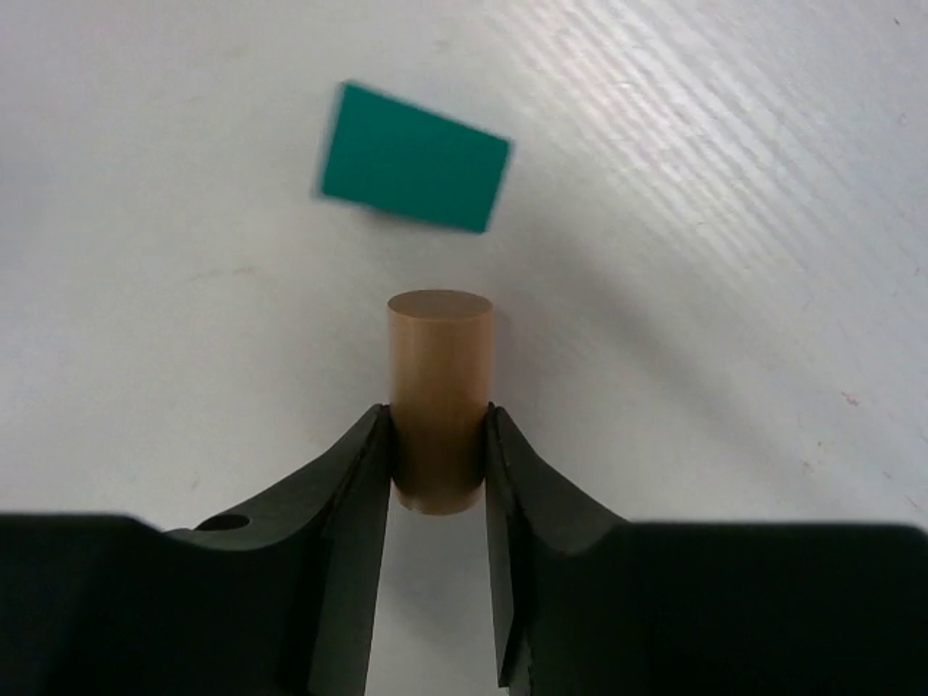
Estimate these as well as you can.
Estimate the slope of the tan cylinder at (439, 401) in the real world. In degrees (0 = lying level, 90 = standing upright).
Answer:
3°
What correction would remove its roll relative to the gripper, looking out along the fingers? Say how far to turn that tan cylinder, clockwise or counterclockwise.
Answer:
turn it 2° counterclockwise
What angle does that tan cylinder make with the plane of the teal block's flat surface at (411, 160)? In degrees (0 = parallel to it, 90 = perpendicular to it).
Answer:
7°
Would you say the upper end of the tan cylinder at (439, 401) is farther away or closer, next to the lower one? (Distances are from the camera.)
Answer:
closer
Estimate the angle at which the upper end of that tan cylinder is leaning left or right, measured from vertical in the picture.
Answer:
2° right
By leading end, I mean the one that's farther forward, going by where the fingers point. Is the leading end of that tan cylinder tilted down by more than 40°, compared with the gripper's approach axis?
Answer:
no
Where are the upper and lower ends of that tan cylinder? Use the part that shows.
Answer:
(442, 291) and (435, 514)
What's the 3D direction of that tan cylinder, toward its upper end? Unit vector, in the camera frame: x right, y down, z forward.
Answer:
x=0.04, y=-0.94, z=-0.32
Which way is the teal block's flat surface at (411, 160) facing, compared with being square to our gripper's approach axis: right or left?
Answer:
right
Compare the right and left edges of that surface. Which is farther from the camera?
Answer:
the right edge
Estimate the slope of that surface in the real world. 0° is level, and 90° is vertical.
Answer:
46°
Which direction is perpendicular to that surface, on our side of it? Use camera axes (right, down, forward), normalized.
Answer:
x=0.56, y=0.40, z=-0.72
